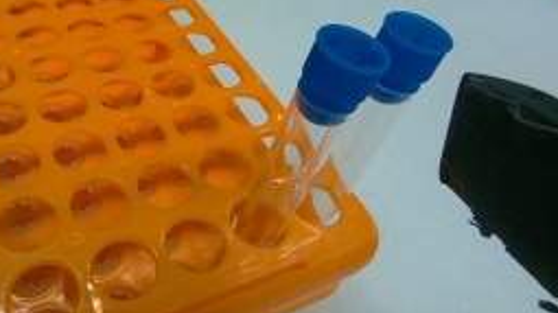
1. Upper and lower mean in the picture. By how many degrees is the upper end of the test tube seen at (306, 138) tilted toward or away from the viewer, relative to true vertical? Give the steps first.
Ends: upper (362, 33); lower (250, 243)
Axis, lower to upper (right, down, forward): x=0.28, y=-0.57, z=-0.77
Up: x=0.27, y=-0.63, z=-0.72
Result: 4° toward
